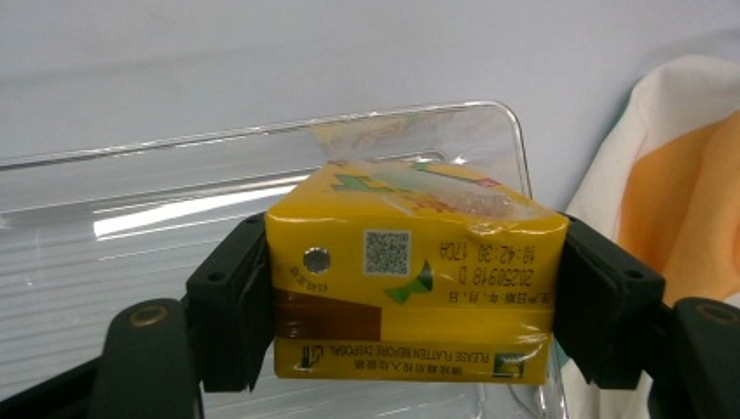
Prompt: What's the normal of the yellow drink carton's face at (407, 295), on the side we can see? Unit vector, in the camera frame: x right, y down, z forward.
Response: (-0.06, 0.26, -0.96)

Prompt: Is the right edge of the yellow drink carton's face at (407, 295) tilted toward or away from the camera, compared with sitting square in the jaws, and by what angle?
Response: toward the camera by 3 degrees

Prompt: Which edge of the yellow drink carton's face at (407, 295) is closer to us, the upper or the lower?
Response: the upper edge

